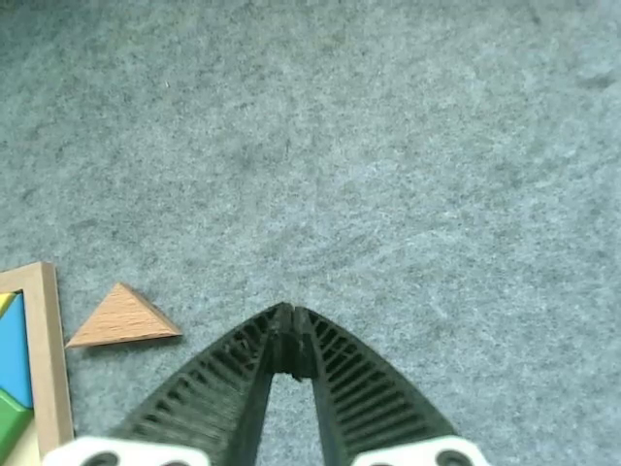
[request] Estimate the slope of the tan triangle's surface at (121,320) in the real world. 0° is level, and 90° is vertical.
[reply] 1 deg
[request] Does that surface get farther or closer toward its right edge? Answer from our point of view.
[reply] Closer
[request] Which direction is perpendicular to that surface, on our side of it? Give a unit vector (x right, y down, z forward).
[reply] (-0.14, -0.22, -0.96)
